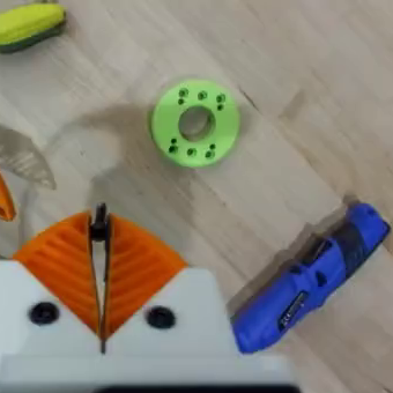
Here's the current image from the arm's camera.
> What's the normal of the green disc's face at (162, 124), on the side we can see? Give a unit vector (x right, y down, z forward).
(0.21, 0.18, -0.96)
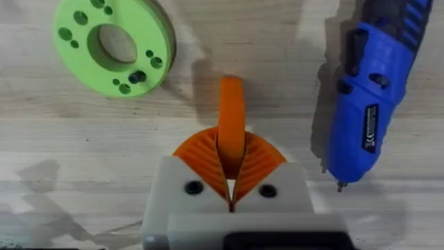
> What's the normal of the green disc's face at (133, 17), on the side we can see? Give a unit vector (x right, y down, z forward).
(-0.01, 0.57, -0.82)
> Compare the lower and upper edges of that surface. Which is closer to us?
Upper.
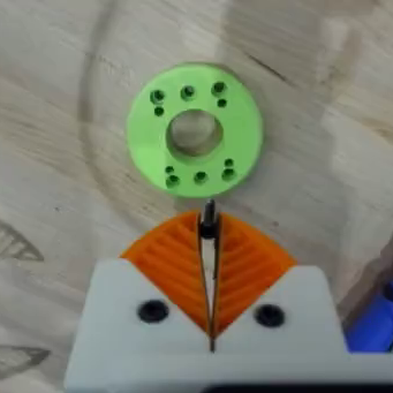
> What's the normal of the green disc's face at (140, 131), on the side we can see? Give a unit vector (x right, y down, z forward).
(-0.02, 0.42, -0.91)
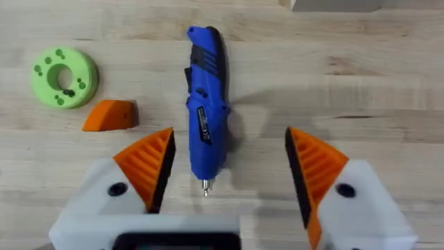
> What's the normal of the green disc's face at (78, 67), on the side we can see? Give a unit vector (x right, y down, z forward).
(-0.05, 0.03, -1.00)
